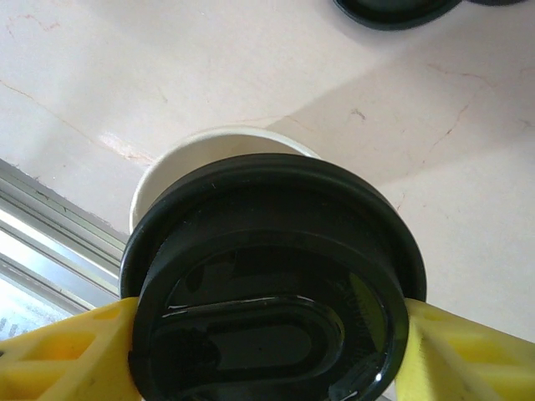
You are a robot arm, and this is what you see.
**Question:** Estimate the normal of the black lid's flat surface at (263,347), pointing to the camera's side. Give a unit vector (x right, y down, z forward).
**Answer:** x=0.04, y=0.30, z=-0.95

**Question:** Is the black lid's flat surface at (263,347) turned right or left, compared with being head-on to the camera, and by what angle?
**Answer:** Right by 2°

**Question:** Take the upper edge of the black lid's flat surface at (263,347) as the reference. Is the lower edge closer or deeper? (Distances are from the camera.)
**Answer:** Deeper

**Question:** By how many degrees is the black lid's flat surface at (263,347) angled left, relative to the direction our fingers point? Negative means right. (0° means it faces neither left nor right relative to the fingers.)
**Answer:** -3

